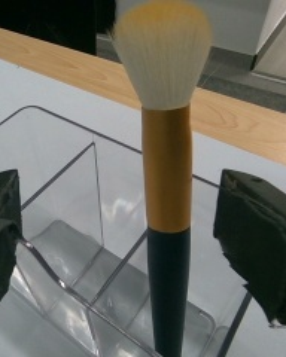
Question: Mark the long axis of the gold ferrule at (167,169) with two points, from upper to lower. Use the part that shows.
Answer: (166,107) and (167,231)

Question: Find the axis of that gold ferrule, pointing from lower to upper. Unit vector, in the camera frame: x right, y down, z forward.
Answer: x=-0.03, y=-0.92, z=-0.40

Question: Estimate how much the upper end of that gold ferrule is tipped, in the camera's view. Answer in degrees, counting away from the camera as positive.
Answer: -23

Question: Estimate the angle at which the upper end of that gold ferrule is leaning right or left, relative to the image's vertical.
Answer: 0°.

